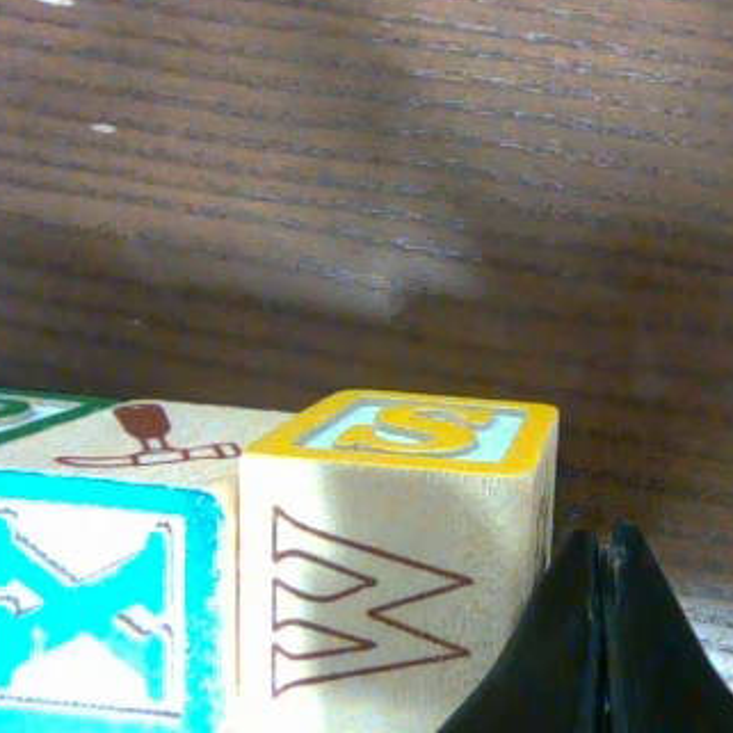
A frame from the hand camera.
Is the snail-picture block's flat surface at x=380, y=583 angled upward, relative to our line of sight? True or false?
False
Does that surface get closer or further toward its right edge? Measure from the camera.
Closer
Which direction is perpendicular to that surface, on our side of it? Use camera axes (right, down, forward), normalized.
(-0.29, 0.16, -0.94)
